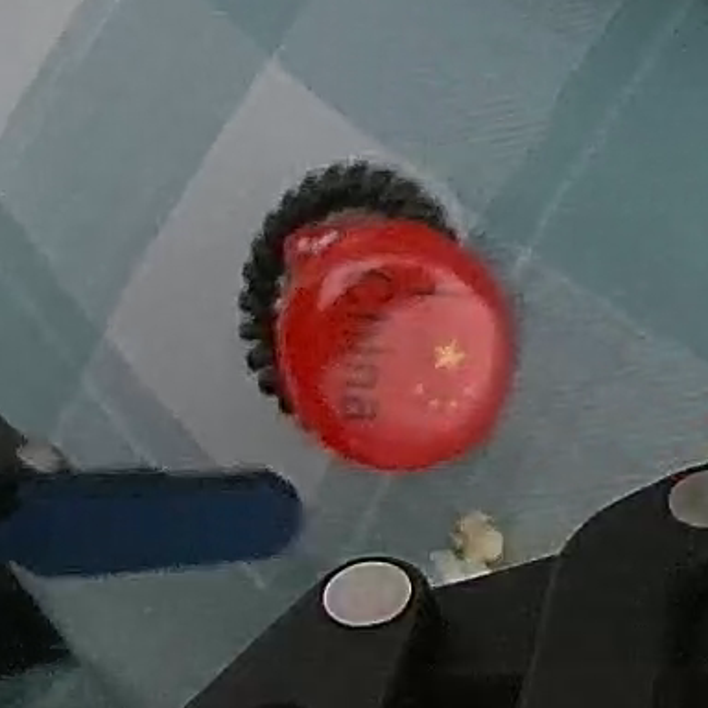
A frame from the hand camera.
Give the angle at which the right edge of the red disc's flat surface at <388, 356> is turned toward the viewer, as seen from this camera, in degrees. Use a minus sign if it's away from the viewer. -6
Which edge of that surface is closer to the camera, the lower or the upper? Upper.
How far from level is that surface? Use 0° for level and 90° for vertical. 47°.
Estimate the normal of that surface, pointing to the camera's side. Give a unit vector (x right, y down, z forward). (0.07, 0.23, -0.97)
